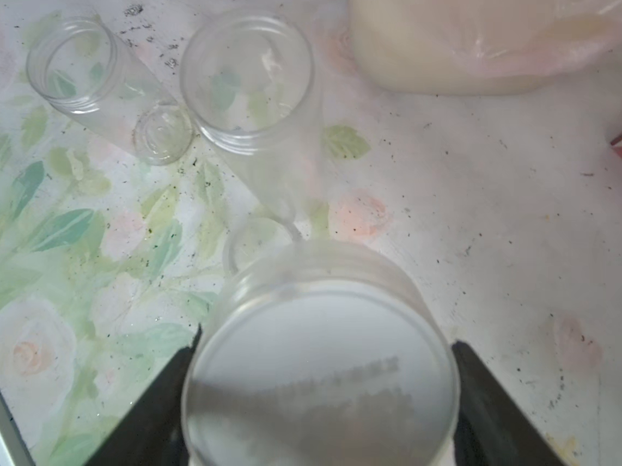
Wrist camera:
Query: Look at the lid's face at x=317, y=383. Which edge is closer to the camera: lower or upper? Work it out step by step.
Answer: Normal (right, down, forward): (0.02, 0.34, -0.94)
Result: upper
